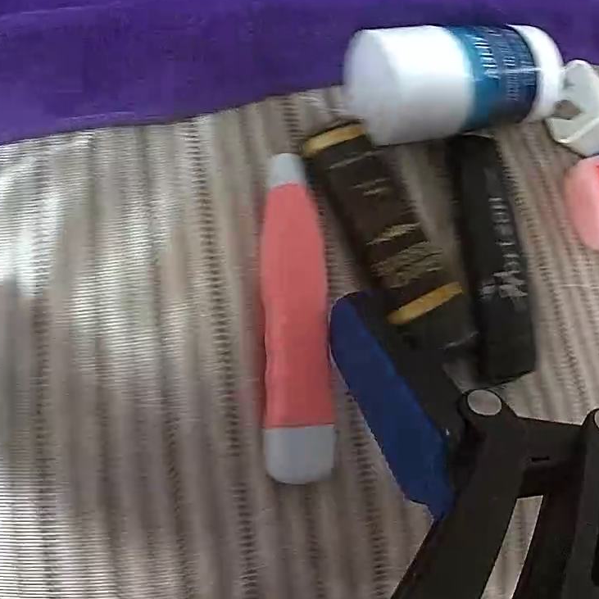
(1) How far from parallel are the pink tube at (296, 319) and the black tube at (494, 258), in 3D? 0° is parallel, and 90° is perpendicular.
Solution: 4 degrees.
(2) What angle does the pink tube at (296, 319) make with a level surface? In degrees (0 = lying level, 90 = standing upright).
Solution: 0 degrees.
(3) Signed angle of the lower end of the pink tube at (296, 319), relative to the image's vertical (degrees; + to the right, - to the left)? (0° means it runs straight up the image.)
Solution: 1
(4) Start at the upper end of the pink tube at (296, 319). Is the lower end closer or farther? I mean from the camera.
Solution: Closer.
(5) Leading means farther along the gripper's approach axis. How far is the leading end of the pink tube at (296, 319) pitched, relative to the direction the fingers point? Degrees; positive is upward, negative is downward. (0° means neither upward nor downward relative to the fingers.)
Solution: 45
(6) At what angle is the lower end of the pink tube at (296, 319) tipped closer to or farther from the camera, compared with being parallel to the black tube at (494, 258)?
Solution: 4 degrees farther.
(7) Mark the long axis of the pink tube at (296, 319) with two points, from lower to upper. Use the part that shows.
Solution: (294, 485) and (286, 153)
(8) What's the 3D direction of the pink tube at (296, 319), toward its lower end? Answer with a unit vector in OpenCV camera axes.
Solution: [0.05, 0.97, -0.24]
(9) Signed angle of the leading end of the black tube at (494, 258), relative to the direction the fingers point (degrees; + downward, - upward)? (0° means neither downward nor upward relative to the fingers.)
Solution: -42
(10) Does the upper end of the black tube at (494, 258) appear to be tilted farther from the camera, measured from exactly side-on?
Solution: Yes.
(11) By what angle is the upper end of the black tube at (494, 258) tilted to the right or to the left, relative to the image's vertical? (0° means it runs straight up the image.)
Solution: 10 degrees left.
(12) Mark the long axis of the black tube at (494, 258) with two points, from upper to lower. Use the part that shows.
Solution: (466, 135) and (509, 383)
